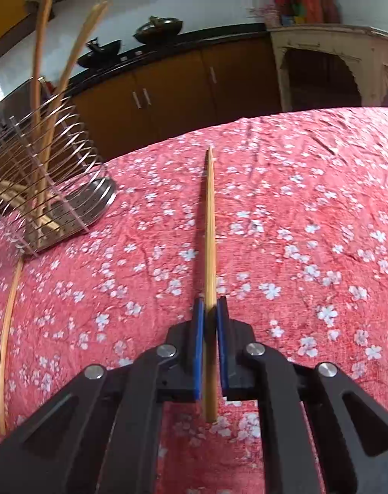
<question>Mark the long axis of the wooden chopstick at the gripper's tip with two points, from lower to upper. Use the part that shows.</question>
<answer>(210, 422) and (210, 146)</answer>
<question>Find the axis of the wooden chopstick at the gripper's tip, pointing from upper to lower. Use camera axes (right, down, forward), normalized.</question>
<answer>(-0.05, 0.75, -0.66)</answer>
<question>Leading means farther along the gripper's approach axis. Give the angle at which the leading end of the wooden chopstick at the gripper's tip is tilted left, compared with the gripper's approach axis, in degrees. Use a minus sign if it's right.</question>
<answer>0</answer>
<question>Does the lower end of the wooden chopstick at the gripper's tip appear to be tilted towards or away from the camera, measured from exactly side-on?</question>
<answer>towards the camera</answer>
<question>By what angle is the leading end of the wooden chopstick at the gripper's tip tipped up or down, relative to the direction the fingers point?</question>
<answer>34° up</answer>
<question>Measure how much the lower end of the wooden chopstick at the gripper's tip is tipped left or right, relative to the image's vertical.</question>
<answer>0°</answer>
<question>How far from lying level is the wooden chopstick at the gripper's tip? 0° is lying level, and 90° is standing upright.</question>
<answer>2°</answer>
